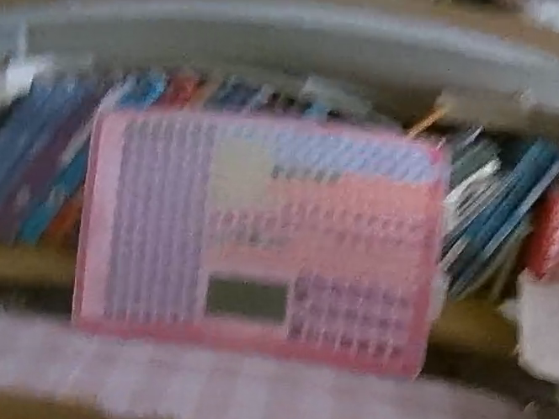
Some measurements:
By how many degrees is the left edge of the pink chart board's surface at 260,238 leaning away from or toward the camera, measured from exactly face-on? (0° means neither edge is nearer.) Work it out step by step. Normal (right, down, forward): x=-0.07, y=-0.16, z=-0.98
Result: 6° away from the camera
